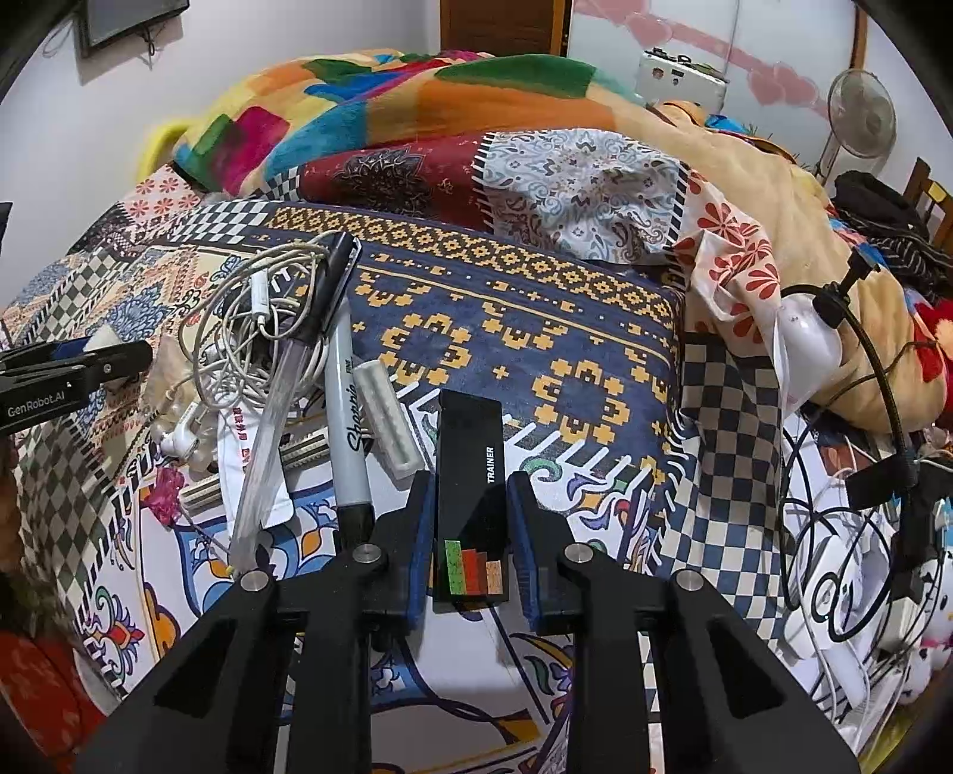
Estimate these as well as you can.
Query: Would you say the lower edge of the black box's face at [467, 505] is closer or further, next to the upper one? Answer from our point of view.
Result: closer
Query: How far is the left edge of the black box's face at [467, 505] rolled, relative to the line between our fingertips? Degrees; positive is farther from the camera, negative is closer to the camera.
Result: -14
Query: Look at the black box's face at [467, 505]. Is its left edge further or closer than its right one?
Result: closer
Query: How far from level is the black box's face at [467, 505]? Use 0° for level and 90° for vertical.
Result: 15 degrees
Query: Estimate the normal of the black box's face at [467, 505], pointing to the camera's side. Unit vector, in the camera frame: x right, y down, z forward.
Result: [0.27, -0.50, -0.82]
